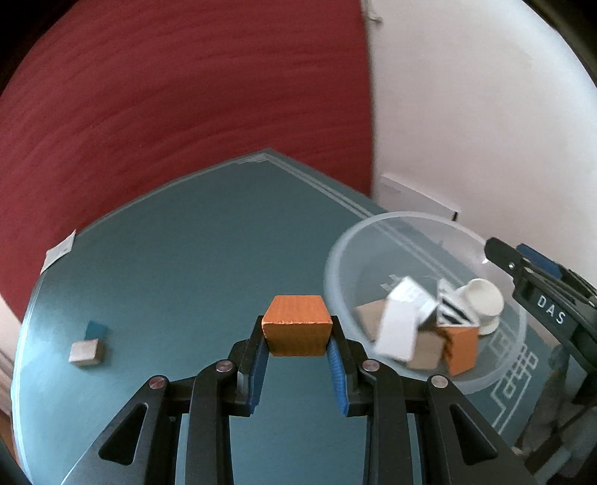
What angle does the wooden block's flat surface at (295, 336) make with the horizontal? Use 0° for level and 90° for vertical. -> 74 deg
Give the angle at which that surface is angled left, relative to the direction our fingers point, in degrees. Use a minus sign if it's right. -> 0
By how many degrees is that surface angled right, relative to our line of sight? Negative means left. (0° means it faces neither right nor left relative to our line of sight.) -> -1
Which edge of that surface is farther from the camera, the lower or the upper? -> lower
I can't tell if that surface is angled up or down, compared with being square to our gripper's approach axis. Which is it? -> down
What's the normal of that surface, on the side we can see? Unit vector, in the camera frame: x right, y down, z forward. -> (0.00, 0.39, -0.92)
